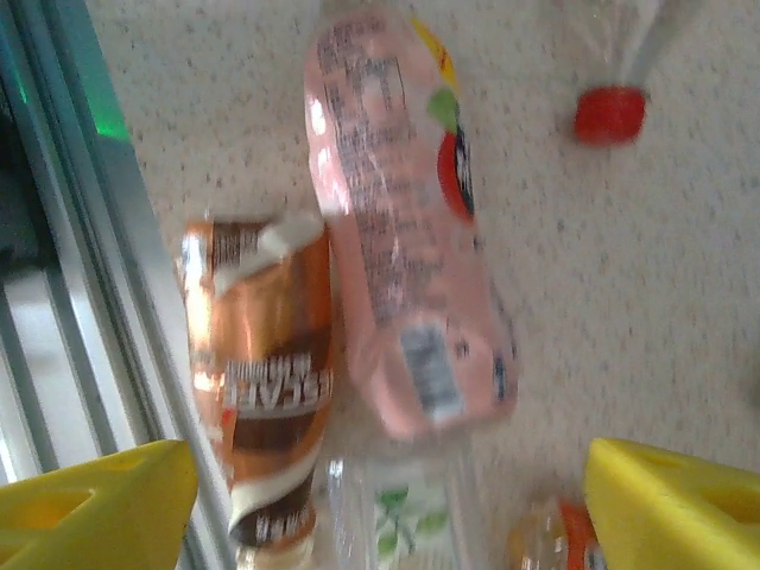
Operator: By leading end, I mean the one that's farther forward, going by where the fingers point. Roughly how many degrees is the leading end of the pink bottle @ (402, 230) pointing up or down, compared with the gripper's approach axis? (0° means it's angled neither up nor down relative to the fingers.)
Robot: Up by 62 degrees.
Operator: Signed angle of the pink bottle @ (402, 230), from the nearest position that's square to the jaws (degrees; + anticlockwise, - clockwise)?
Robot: 11
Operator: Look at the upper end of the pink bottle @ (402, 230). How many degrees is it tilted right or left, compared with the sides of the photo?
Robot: Left by 10 degrees.
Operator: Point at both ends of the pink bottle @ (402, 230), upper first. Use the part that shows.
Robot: (361, 6) and (439, 434)
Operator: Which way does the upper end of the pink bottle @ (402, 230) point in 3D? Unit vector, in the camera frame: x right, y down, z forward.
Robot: [-0.18, -0.98, 0.05]
